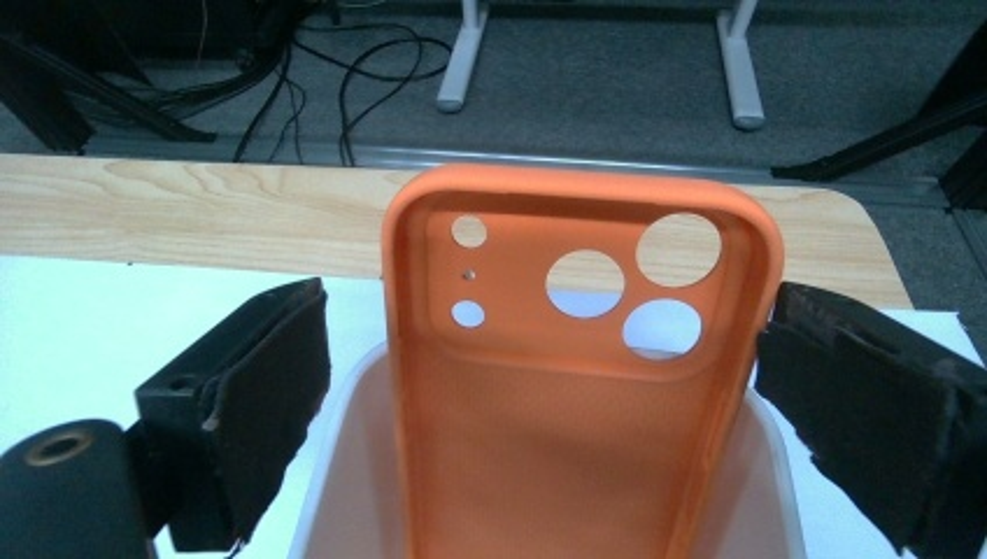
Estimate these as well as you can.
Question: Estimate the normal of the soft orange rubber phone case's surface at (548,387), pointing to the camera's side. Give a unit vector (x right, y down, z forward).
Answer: x=-0.10, y=0.40, z=-0.91

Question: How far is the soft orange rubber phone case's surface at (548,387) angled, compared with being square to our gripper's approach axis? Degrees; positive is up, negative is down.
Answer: -6

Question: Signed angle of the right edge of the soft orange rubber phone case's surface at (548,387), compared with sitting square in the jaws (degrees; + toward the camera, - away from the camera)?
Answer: 6

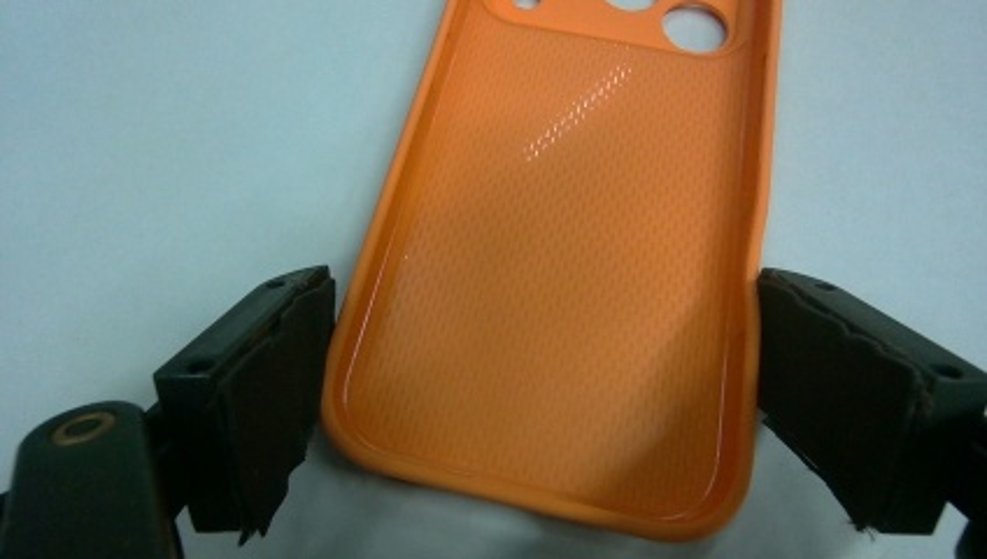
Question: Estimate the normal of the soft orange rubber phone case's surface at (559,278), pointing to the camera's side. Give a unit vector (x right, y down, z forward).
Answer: x=-0.03, y=-0.29, z=-0.96

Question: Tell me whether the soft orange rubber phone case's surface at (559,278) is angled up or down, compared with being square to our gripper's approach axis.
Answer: Up

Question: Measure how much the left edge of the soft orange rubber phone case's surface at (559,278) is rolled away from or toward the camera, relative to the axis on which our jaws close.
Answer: 2° away

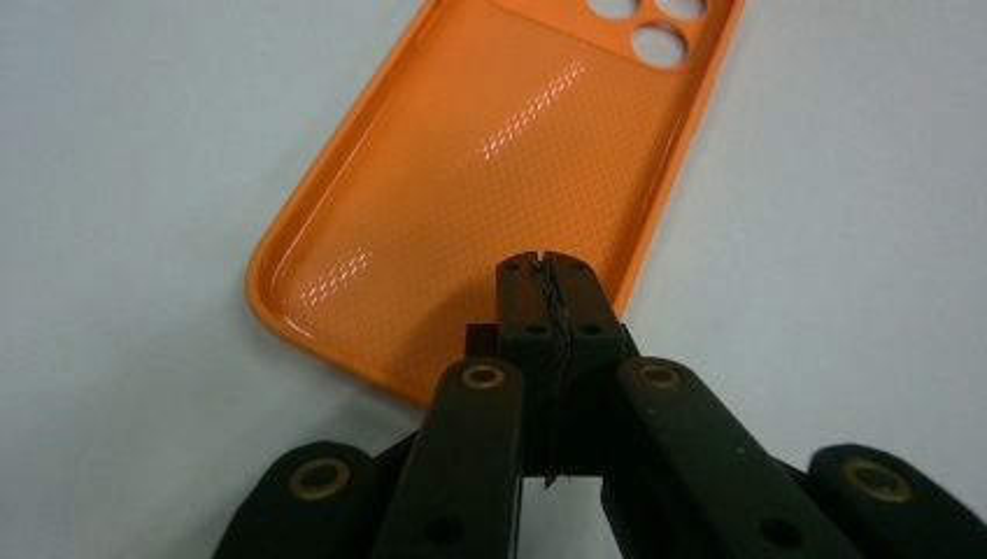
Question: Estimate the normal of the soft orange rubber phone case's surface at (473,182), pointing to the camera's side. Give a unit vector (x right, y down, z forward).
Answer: x=0.09, y=-0.32, z=-0.94

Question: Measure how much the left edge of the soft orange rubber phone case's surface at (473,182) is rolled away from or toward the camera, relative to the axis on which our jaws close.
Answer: 5° toward

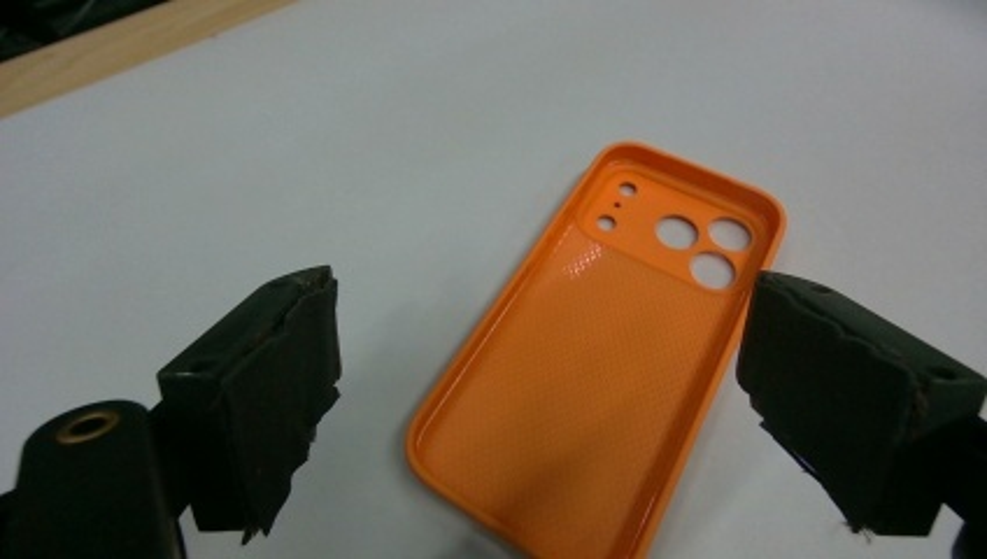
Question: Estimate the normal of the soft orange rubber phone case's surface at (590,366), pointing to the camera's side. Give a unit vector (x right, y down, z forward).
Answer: x=-0.01, y=-0.52, z=-0.86

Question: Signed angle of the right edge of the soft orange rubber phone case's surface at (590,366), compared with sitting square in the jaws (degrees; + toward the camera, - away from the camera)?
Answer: 1

